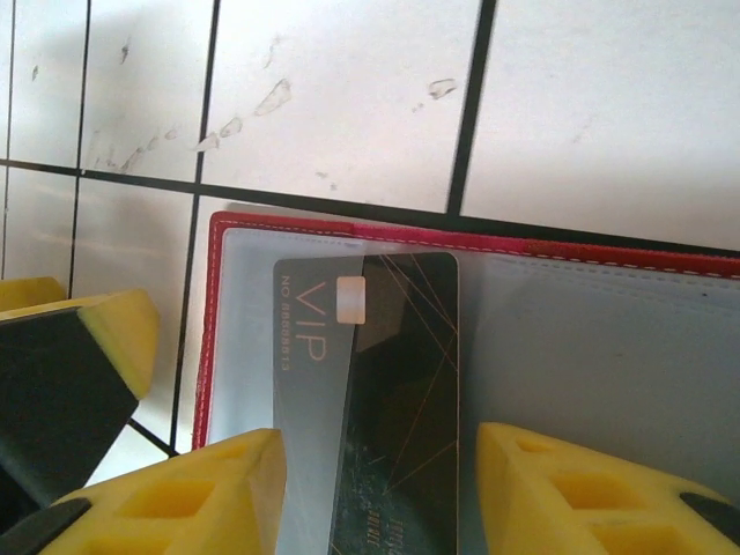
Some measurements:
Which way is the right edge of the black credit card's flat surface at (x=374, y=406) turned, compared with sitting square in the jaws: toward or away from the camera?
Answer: Toward
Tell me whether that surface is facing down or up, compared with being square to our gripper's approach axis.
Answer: Up
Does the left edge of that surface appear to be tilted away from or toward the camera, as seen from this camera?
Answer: Away
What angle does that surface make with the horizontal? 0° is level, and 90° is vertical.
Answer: 1°
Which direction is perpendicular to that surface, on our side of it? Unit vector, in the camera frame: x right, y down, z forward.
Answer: [-0.60, 0.02, -0.80]
